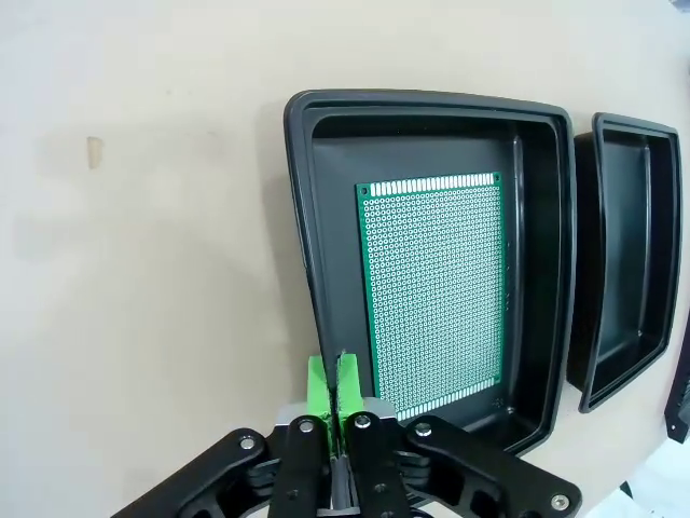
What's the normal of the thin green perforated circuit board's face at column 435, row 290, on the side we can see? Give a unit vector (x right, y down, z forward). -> (0.34, 0.15, -0.93)
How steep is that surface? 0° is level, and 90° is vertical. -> 1°
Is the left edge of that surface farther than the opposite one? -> no
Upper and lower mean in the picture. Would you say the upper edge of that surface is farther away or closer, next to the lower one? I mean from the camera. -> closer
